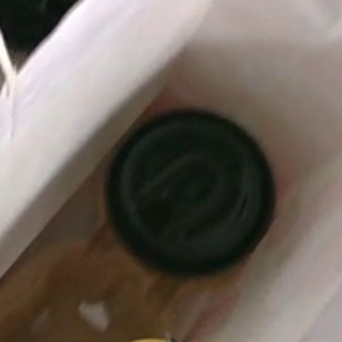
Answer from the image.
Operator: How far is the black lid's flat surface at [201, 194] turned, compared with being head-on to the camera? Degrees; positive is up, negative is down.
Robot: 4
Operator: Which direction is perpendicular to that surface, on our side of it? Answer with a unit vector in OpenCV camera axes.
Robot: (-0.01, -0.10, -1.00)
